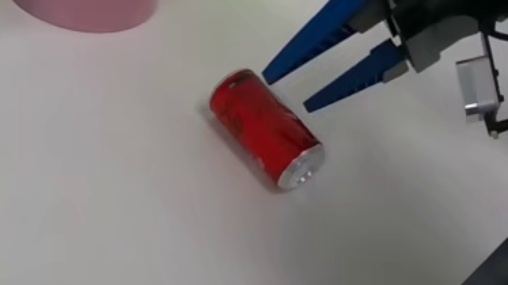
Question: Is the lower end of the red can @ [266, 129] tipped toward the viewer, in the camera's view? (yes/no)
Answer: yes

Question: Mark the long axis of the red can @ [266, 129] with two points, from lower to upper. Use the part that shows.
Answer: [309, 177] and [223, 81]

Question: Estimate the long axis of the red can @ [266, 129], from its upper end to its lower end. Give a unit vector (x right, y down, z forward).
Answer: x=0.59, y=0.68, z=-0.43

